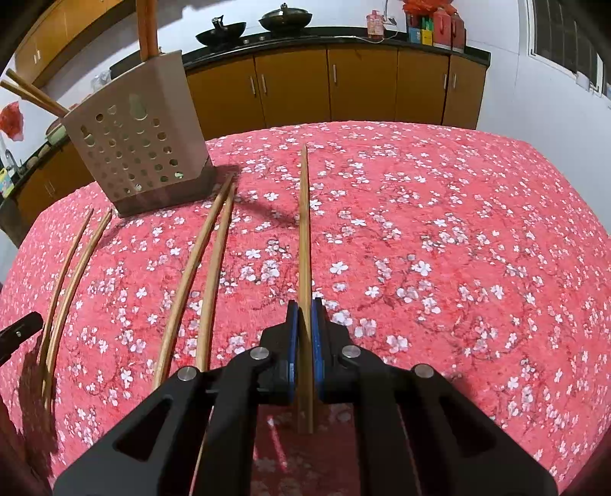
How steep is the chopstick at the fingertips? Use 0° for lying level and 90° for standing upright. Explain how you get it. Ends: lower [306, 433]; upper [304, 145]
Axis, upper to lower (right, down, forward): [0.01, 0.75, -0.66]
Up: [-0.08, -0.64, -0.77]
Result: 2 deg.
